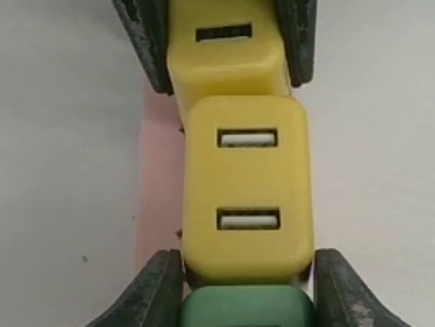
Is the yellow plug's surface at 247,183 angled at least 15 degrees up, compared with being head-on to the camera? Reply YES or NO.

YES

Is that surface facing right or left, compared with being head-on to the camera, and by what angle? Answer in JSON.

{"direction": "left", "degrees": 2}

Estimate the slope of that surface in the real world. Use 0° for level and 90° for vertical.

3 degrees

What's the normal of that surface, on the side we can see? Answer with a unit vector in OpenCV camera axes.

x=-0.06, y=-0.46, z=-0.88

